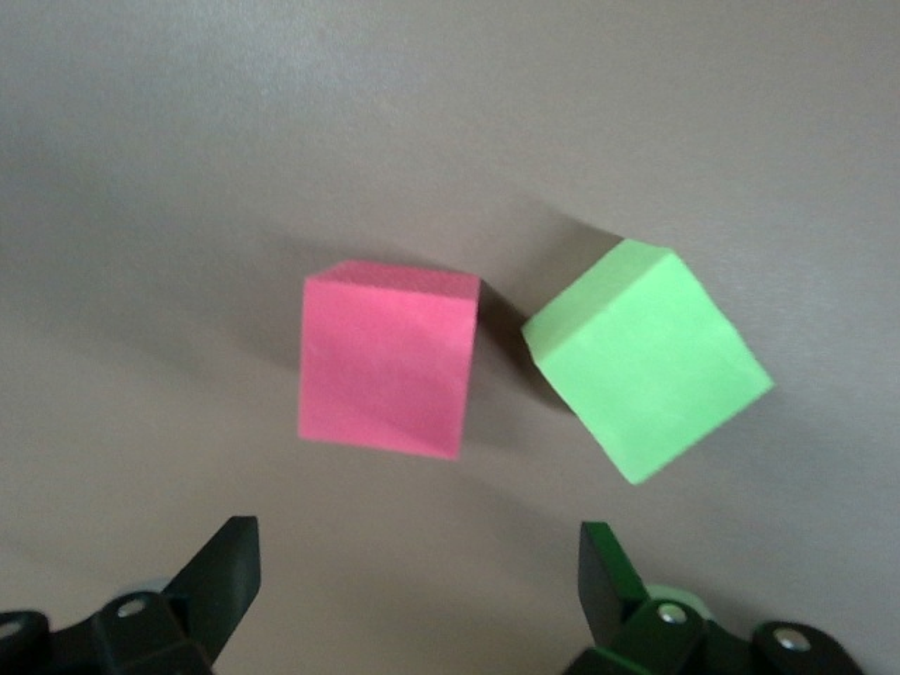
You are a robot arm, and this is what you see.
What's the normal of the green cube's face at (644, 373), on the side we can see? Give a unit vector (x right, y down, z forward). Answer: (-0.06, 0.23, -0.97)
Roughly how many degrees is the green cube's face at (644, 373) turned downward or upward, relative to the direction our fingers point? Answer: down by 9 degrees
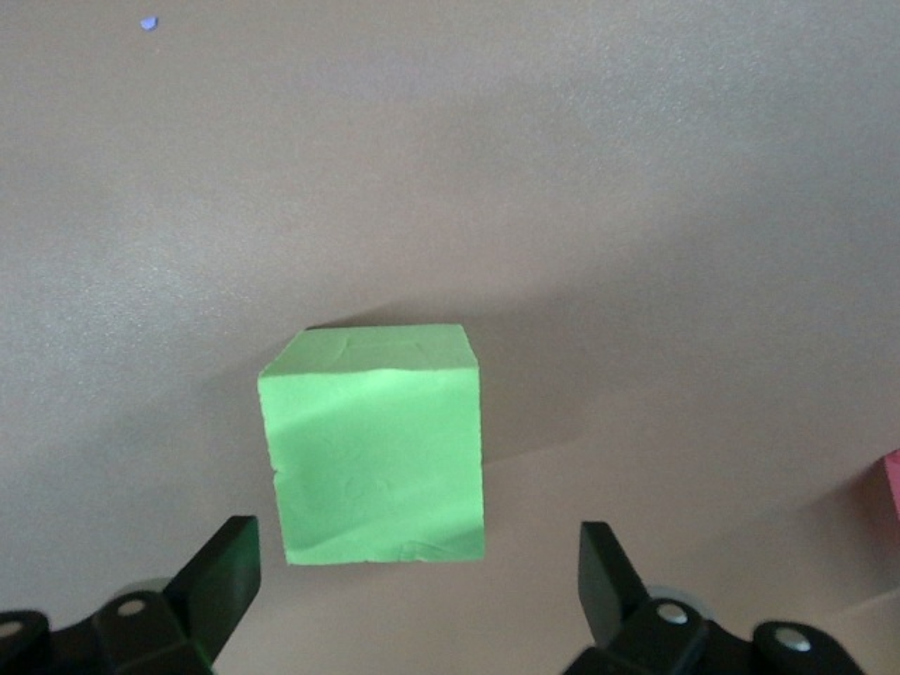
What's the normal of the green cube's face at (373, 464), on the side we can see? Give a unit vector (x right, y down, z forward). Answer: (0.05, 0.23, -0.97)
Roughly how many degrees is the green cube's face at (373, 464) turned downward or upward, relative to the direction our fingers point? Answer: down by 9 degrees
